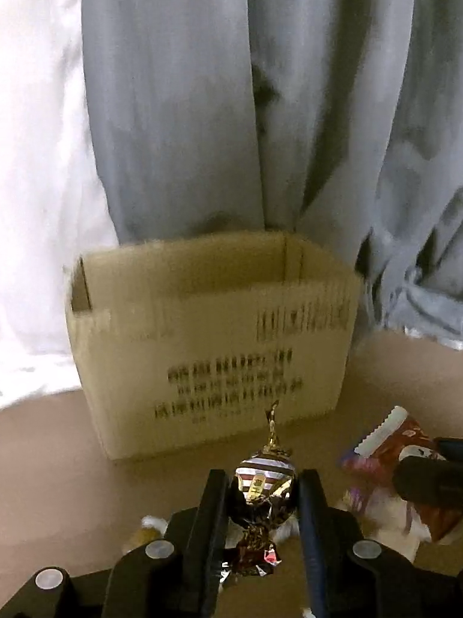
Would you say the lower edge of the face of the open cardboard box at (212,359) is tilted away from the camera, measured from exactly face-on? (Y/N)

Y

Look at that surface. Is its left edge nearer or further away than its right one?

Nearer.

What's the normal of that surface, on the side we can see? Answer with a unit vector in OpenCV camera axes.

(0.29, 0.45, -0.84)

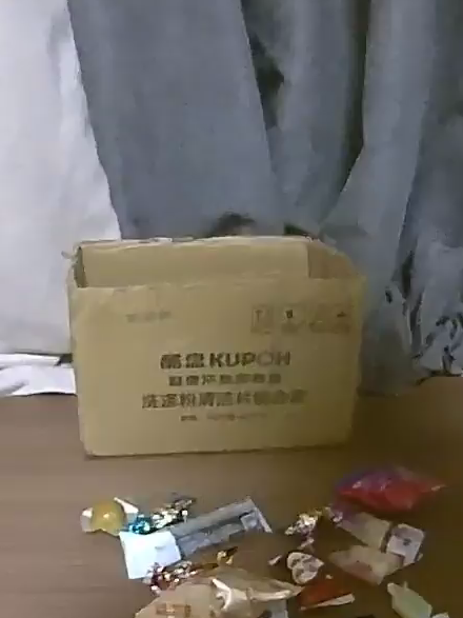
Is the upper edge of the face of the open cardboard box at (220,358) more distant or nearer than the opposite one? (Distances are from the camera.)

Nearer.

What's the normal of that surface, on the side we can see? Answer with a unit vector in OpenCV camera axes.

(0.16, 0.36, -0.92)

